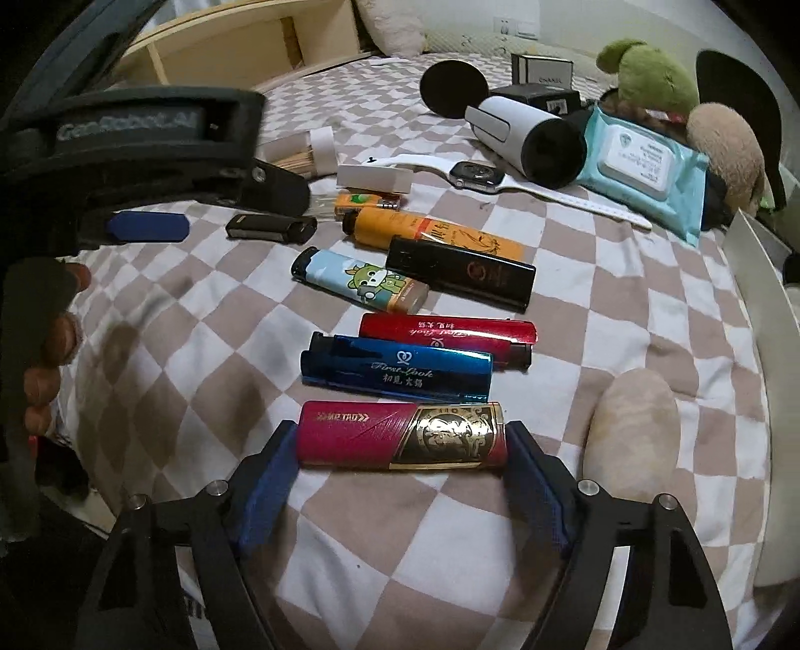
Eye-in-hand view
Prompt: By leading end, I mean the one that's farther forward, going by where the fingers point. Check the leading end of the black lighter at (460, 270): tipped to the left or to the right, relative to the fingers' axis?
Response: to the left

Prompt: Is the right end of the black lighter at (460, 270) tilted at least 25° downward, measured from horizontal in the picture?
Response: no

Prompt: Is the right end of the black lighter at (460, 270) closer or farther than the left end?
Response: closer

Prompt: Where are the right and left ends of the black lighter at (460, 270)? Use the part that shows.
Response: (531, 293) and (388, 251)

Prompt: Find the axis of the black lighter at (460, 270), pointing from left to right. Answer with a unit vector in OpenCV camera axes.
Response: x=0.91, y=0.31, z=-0.27

